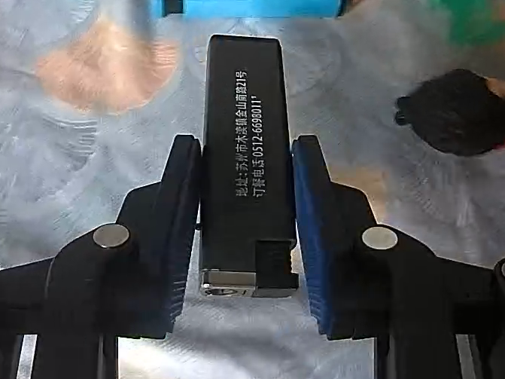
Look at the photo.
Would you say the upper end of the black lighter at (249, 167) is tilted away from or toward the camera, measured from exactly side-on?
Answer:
Away from the camera.
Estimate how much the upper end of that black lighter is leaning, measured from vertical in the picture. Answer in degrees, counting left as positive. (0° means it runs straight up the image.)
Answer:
-1
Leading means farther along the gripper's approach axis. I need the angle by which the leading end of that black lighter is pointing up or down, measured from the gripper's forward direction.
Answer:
30° up.
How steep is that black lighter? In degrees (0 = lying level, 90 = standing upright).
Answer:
7°.
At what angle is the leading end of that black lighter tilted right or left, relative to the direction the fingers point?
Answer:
2° right.
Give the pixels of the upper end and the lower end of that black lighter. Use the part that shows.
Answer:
(250, 34) and (246, 298)
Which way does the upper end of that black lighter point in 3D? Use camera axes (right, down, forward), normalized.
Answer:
[0.01, -0.90, 0.43]
